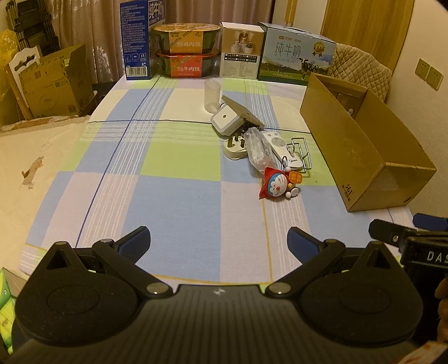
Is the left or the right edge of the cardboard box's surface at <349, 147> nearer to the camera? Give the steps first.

Normal (right, down, forward): [-1.00, 0.01, -0.07]
Result: right

